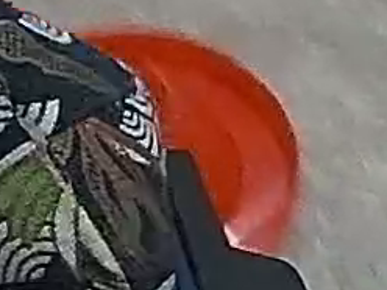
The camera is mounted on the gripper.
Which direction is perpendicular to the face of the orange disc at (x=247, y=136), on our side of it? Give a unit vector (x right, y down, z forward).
(-0.02, -0.57, -0.82)
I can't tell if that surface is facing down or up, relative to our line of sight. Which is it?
up
